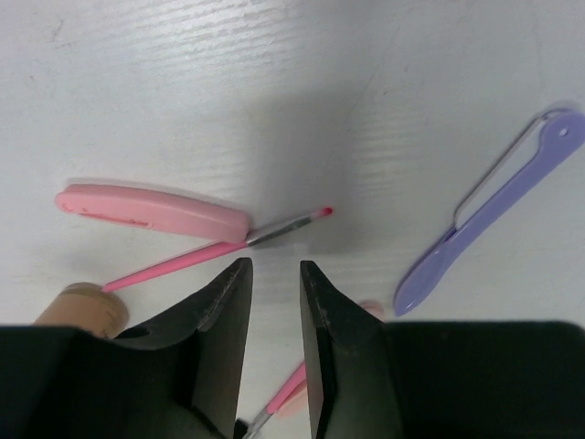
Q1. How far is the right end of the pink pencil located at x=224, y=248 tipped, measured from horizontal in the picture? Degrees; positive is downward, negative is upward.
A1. -19

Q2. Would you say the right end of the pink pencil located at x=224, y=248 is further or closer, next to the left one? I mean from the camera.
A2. closer

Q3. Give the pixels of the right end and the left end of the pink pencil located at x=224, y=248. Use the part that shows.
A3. x=333, y=211 and x=102, y=289

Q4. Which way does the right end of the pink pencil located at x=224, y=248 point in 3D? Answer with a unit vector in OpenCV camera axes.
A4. (0.92, -0.31, -0.23)

